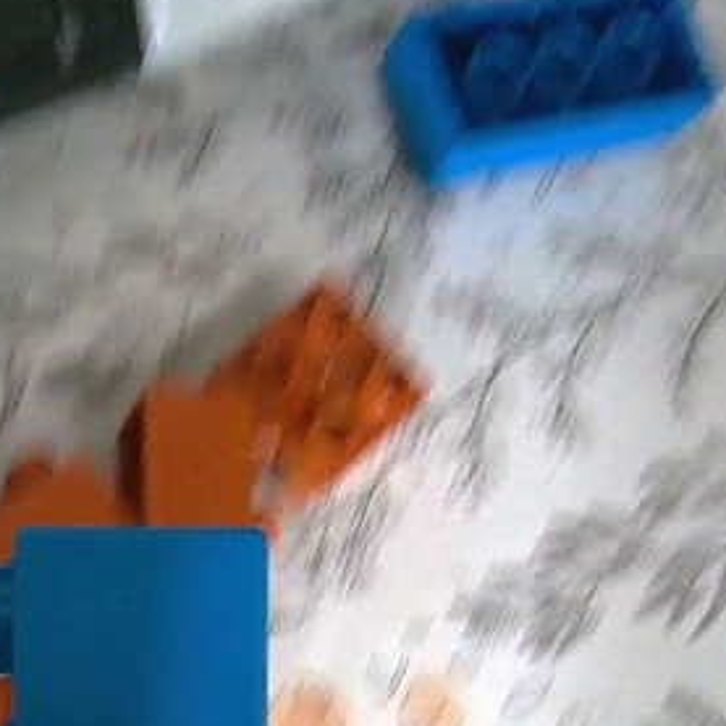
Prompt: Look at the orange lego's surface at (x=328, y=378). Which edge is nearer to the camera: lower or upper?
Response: lower

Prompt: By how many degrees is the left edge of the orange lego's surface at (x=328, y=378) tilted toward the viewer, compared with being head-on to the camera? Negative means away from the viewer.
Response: 21

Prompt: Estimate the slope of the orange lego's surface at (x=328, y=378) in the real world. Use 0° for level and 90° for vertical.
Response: 3°

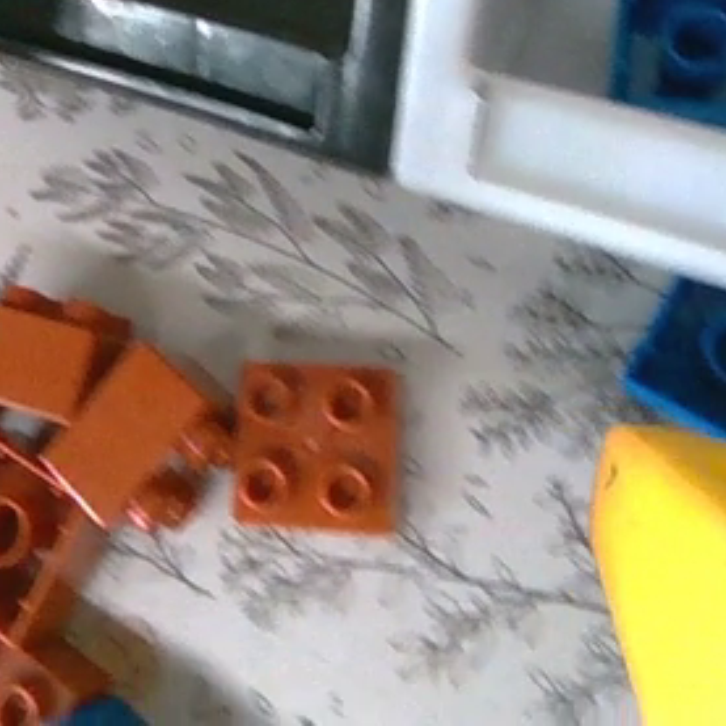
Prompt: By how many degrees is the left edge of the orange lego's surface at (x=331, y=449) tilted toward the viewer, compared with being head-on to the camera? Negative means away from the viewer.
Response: -8

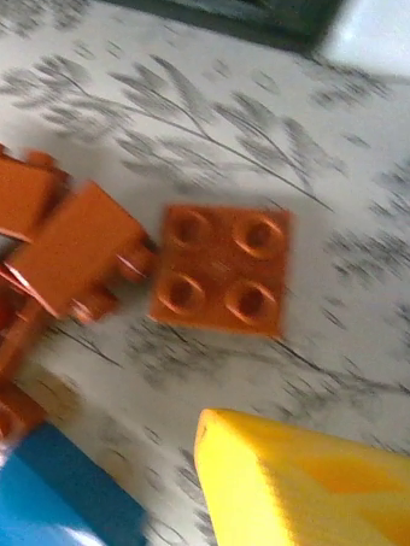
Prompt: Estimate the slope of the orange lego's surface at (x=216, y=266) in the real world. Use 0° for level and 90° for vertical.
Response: 5°

